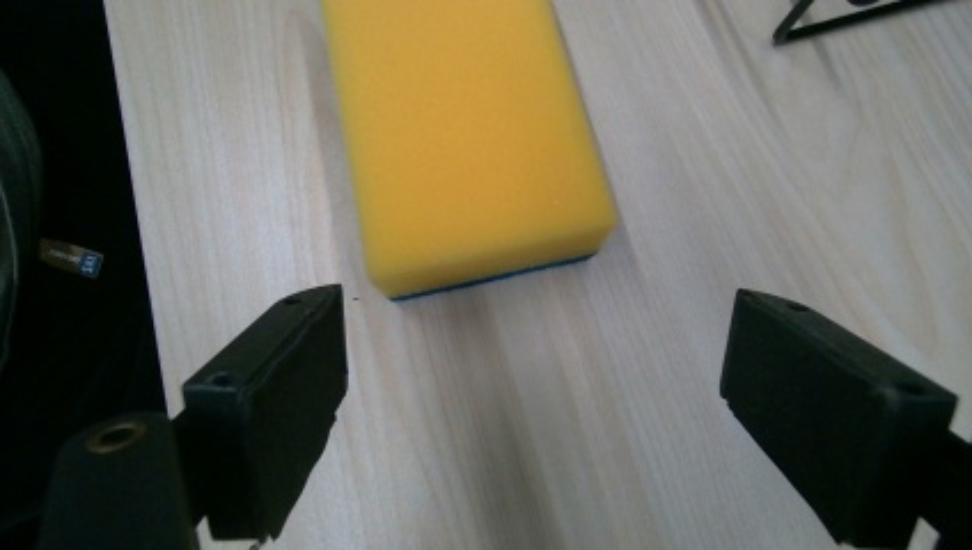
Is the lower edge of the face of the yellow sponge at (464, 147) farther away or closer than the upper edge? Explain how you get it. Normal (right, down, forward): [0.00, -0.21, -0.98]
Result: Closer
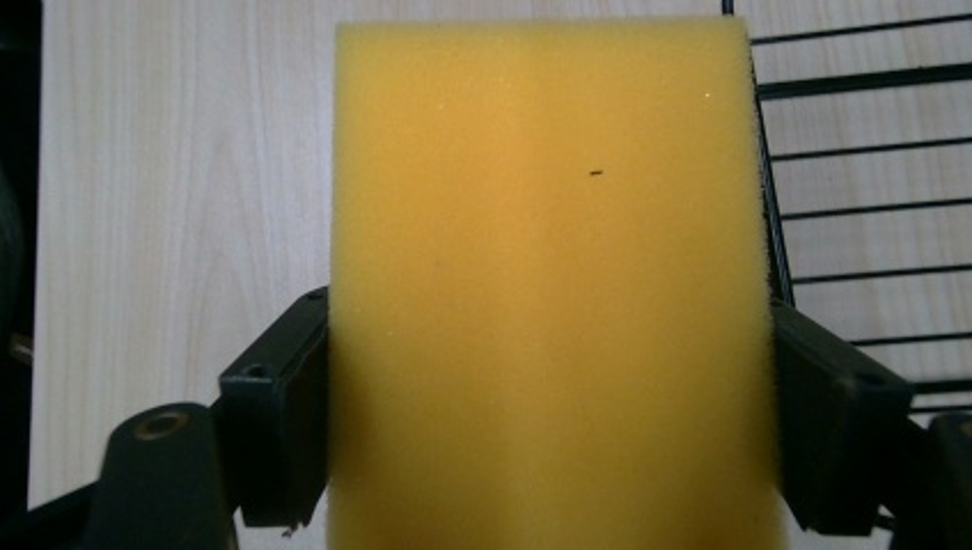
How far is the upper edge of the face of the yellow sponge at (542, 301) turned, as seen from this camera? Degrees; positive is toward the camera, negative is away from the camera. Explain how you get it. Normal (right, down, forward): [-0.01, -0.08, -1.00]
Result: -2
